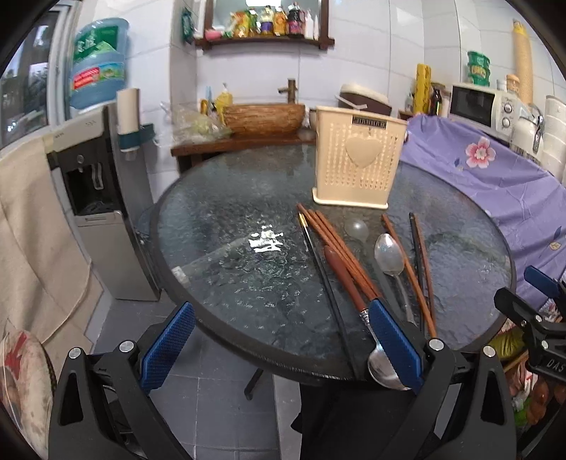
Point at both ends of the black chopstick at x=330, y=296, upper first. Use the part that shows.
x=298, y=212 and x=358, y=380
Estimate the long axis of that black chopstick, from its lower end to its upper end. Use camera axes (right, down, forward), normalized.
x=-0.13, y=-0.55, z=0.82
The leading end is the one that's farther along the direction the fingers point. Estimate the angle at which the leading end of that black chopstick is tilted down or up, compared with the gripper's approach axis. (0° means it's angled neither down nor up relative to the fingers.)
20 degrees up
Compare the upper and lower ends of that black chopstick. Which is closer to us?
Lower
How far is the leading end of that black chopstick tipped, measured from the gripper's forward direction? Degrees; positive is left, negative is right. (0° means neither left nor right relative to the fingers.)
8
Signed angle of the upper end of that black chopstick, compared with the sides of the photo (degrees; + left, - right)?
20
